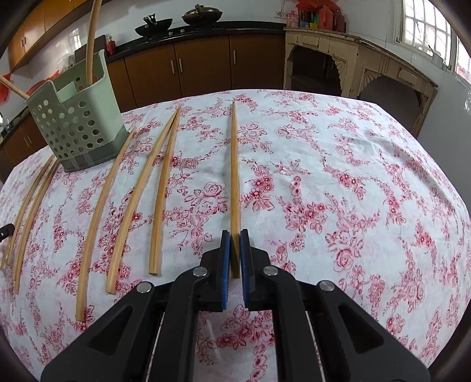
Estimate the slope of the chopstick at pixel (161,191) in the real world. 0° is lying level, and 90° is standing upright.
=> 1 degree
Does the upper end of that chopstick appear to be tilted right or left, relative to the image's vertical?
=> right
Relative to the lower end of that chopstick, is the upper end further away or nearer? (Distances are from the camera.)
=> further away
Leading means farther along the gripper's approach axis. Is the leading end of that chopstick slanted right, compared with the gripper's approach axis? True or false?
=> false
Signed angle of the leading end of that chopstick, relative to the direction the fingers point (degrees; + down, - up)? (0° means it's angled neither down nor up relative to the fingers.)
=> -36
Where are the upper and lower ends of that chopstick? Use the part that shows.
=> (180,109) and (154,274)
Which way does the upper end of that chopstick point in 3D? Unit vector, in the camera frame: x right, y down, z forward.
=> [-0.13, -0.77, 0.62]
